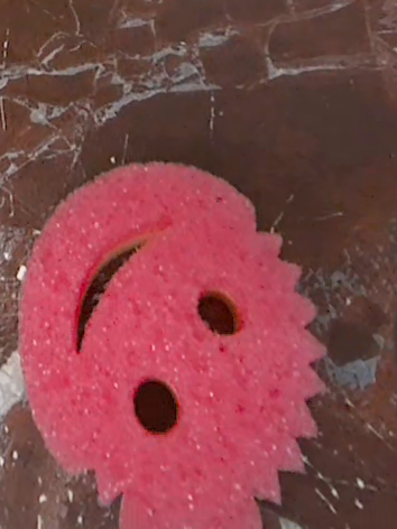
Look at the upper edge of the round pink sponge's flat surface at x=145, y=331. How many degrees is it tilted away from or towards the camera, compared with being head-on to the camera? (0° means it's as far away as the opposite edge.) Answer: 6° away
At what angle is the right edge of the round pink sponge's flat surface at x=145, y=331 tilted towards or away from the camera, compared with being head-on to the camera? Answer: 1° away
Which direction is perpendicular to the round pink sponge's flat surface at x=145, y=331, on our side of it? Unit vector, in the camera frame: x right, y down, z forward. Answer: [0.08, -0.18, -0.98]
